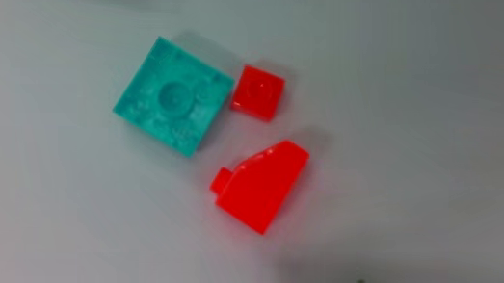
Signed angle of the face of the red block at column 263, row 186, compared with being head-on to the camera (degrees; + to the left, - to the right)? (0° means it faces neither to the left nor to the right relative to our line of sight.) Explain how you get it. Normal (right, down, forward): [0.08, -0.09, -0.99]
Result: -6
